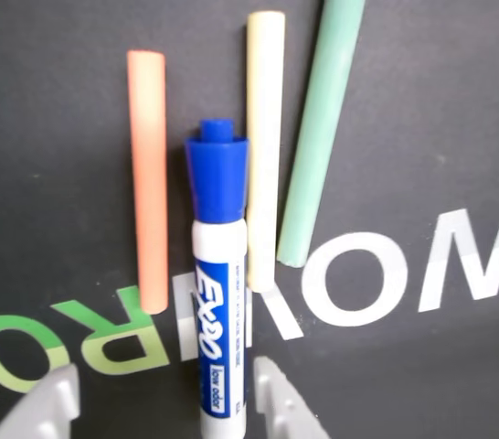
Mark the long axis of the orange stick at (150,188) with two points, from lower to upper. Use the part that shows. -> (154,313) and (144,50)
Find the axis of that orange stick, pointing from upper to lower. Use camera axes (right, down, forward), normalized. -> (-0.08, 0.93, 0.37)
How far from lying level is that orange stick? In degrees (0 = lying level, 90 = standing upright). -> 1°
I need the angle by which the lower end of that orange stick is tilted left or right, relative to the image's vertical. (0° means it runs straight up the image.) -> Right by 2°
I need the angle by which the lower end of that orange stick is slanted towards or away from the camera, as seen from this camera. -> Away from the camera by 19°
